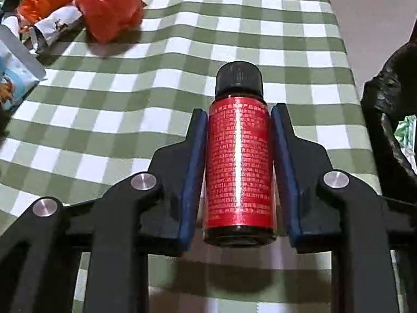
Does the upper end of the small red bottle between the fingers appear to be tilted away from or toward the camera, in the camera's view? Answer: away from the camera
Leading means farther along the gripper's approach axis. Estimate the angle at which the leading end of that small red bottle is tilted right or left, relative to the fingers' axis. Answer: 0 degrees
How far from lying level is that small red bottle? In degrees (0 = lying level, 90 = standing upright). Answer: 3 degrees
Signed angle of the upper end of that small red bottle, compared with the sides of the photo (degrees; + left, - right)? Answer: 0
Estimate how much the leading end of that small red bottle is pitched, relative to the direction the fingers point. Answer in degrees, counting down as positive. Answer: -27
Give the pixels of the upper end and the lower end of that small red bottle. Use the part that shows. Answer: (239, 61) and (239, 247)
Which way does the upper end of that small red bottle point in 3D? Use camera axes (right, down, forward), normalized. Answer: (0.06, -0.88, 0.47)
